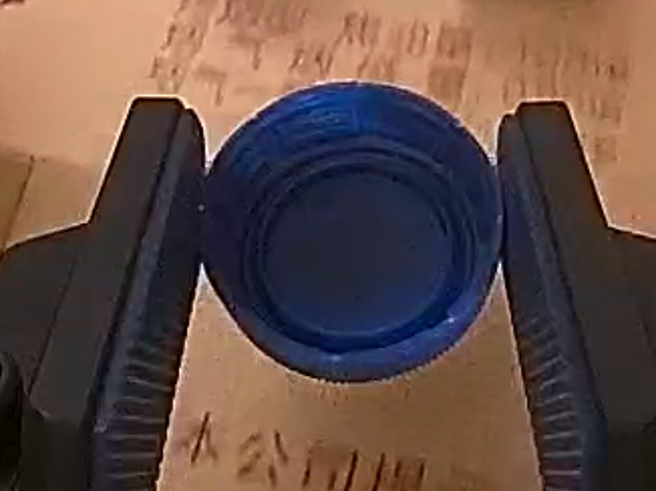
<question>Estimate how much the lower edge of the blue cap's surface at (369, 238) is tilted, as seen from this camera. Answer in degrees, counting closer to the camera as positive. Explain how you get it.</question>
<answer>Normal (right, down, forward): [-0.17, 0.16, -0.97]
Result: -9</answer>
